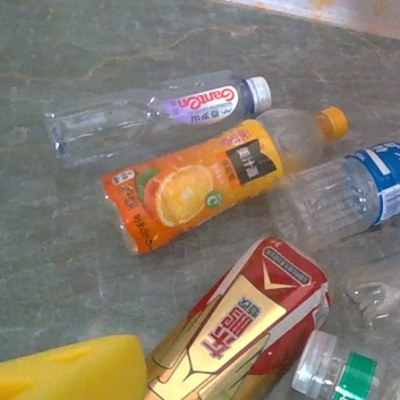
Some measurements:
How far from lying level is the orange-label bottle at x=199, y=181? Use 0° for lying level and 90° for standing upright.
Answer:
0 deg
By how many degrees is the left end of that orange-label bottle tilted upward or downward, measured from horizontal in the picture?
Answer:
Down by 26 deg
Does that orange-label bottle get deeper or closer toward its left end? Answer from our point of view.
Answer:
Closer
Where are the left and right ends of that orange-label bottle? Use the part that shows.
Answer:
x=116, y=223 and x=274, y=144
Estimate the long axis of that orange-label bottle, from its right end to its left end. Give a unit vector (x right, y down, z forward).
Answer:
x=-0.86, y=0.47, z=-0.21
